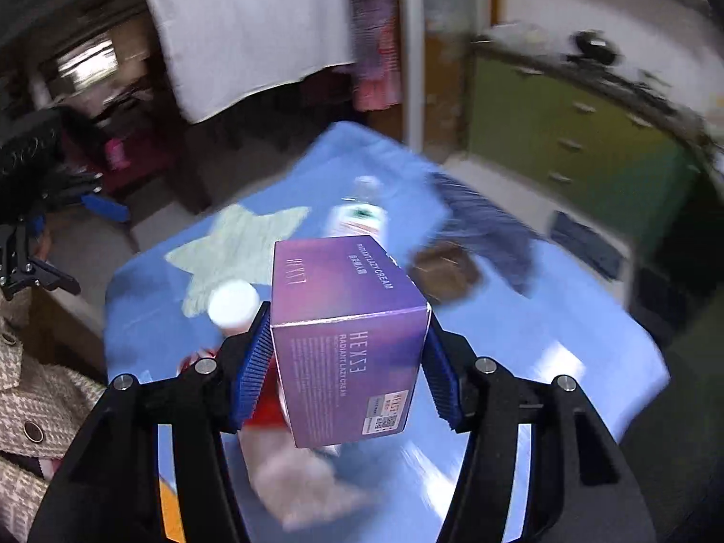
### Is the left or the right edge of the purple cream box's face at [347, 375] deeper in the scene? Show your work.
Normal (right, down, forward): x=0.21, y=0.43, z=-0.88
Result: Right

